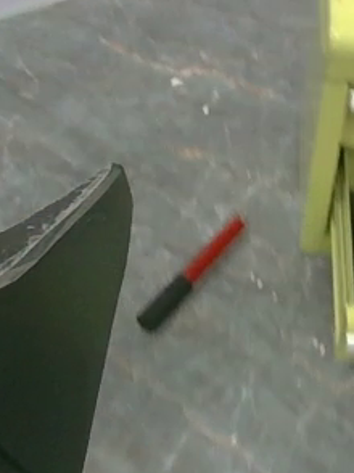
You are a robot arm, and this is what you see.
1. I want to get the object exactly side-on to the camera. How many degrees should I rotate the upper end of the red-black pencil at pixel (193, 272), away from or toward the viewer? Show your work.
Ends: upper (241, 218); lower (143, 328)
Axis, lower to upper (right, down, forward): x=0.60, y=-0.61, z=0.52
Result: turn it 30° toward the viewer
